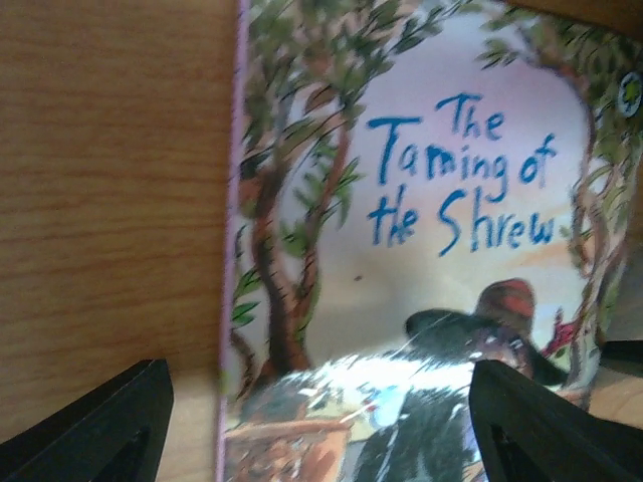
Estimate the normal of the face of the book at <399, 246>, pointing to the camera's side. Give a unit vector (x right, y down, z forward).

[0.24, 0.15, -0.96]

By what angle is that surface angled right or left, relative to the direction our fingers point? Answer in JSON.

{"direction": "right", "degrees": 14}

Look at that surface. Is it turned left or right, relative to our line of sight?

Right.

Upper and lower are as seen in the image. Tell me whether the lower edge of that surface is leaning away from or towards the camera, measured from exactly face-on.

Away.

